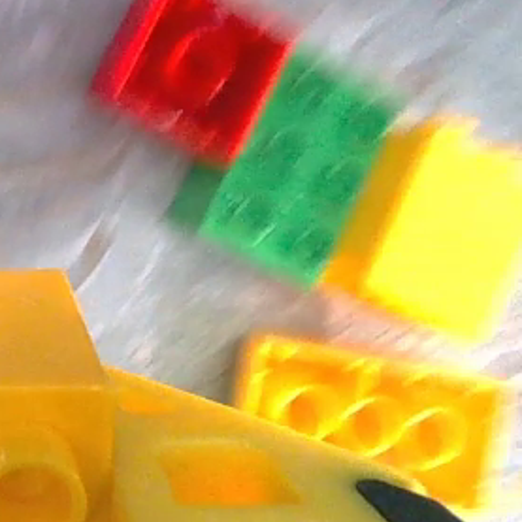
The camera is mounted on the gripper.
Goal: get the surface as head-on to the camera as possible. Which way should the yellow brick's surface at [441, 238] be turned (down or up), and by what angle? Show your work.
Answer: Normal (right, down, forward): x=0.50, y=0.15, z=-0.85
Result: Turn it up by 9 degrees.
